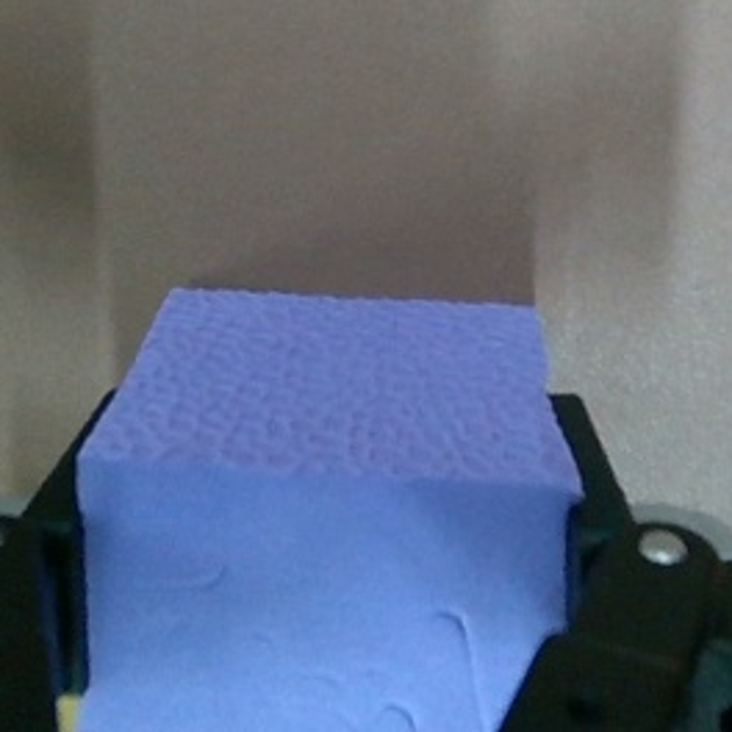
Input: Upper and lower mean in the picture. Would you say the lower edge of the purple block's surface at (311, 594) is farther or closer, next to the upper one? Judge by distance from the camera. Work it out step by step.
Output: Normal (right, down, forward): [0.00, 0.36, -0.93]
Result: Farther.
